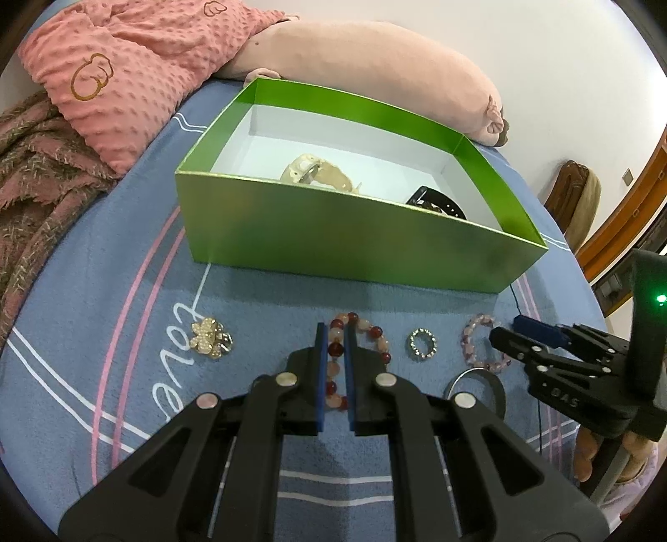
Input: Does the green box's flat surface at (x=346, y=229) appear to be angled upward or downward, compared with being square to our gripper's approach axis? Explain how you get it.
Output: Normal (right, down, forward): x=0.05, y=0.82, z=-0.57
Fingers: x=-0.01, y=-0.28, z=0.96
Result: Down.
